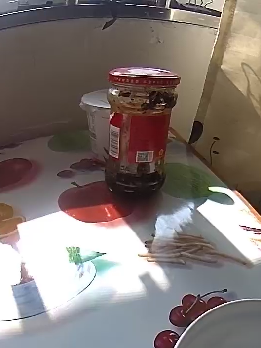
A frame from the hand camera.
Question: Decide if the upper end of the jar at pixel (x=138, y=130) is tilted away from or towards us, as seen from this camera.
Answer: Towards

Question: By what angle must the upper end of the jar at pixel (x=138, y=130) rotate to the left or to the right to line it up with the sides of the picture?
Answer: Turn it left by 6°

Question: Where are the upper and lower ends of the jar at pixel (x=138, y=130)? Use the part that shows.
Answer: (x=146, y=67) and (x=133, y=195)

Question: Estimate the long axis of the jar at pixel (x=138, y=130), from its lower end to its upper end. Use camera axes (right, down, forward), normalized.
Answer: (0.05, -0.89, -0.46)

